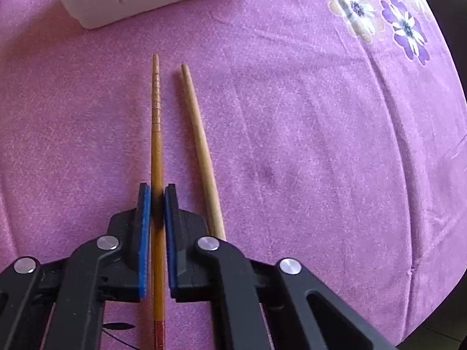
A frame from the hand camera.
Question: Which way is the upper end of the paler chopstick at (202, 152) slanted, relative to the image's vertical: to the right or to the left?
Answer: to the left

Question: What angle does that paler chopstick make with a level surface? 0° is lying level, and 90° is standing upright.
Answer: 0 deg

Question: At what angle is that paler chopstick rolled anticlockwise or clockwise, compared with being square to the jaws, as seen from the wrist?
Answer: 11 deg anticlockwise

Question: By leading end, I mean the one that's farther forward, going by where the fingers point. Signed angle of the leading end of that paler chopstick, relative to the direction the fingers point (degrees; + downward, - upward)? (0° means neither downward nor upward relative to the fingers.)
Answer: -62

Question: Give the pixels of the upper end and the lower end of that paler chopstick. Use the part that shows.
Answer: (183, 63) and (218, 241)

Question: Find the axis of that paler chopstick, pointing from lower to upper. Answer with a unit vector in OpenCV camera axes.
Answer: (-0.20, -0.98, -0.01)

